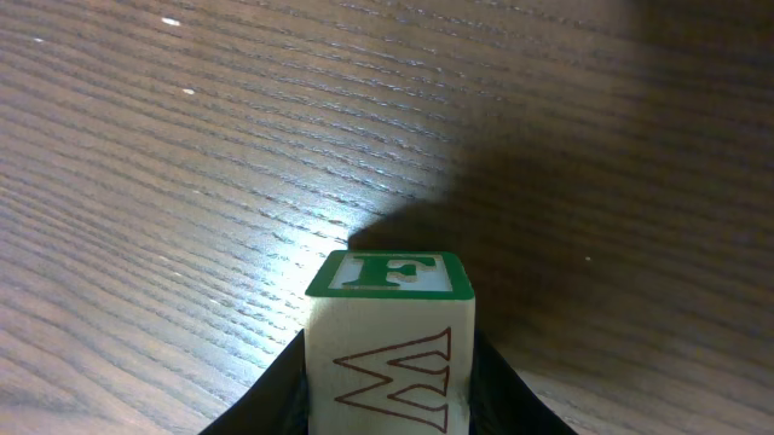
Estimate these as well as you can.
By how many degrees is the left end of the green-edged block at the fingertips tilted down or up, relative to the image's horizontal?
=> up by 1°
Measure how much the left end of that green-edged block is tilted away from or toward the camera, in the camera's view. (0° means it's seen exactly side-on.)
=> away from the camera by 1°
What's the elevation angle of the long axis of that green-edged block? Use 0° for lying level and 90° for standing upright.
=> 10°
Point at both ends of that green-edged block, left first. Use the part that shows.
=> (307, 273) and (473, 275)
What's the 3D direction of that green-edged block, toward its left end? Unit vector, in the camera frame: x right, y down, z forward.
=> x=-1.00, y=-0.01, z=0.03
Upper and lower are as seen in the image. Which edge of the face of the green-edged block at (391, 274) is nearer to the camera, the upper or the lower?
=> the lower edge
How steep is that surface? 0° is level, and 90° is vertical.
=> 87°
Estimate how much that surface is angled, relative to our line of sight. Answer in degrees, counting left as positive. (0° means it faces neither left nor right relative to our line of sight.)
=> 0
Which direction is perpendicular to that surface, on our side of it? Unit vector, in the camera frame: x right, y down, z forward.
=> x=0.00, y=-0.97, z=-0.24
